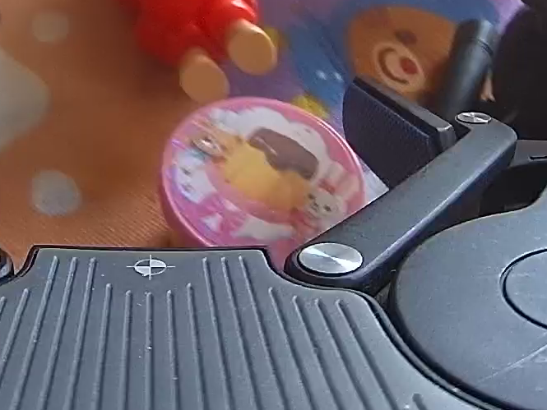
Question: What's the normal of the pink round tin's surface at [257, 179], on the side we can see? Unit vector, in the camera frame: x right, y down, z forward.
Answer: x=0.25, y=-0.51, z=-0.83

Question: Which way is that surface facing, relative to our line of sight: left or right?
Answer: Right.

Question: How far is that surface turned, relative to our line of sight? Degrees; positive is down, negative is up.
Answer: -34

